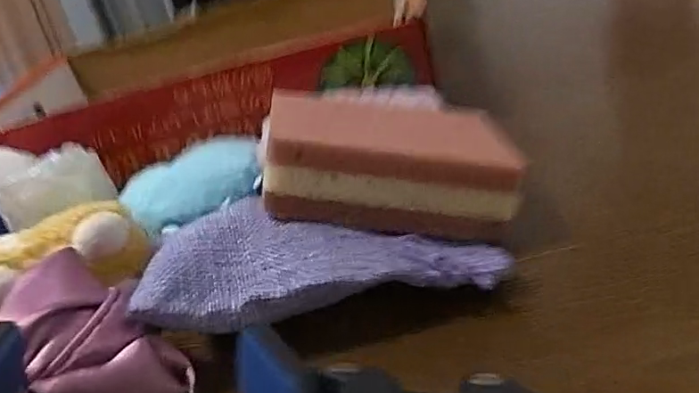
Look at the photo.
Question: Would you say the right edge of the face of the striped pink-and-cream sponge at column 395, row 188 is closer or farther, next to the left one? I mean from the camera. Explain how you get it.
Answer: Normal (right, down, forward): [0.08, 0.20, -0.98]
Result: farther

